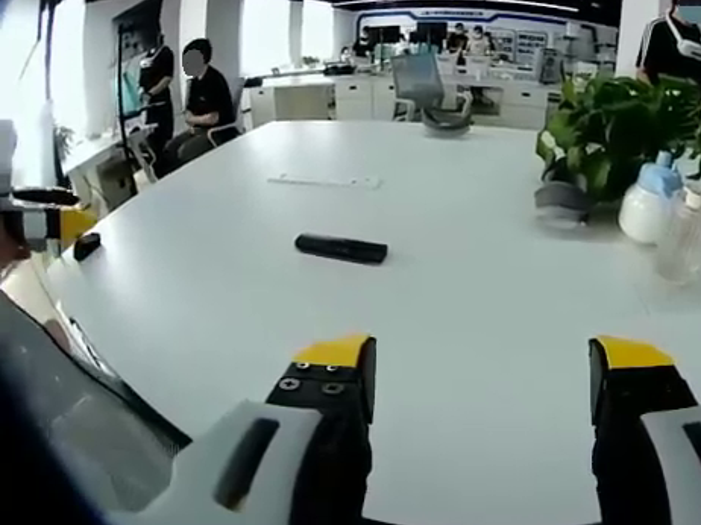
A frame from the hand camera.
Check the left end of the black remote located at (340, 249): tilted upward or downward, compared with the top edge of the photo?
up

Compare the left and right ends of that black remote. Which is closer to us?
right

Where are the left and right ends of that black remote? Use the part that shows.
(295, 241) and (387, 255)

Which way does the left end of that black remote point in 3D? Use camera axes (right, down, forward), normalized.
[-0.91, -0.13, 0.40]

